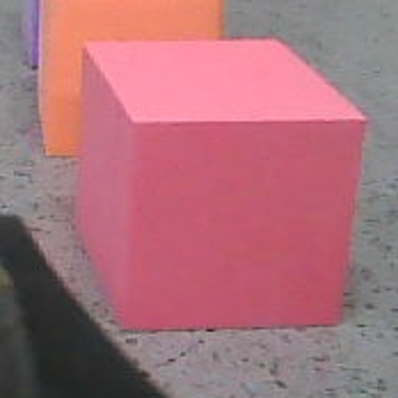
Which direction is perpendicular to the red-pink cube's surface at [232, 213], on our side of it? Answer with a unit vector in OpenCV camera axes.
(0.26, 0.45, -0.85)

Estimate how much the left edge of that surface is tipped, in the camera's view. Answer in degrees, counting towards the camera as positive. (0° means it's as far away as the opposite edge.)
19

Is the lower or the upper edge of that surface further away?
Lower

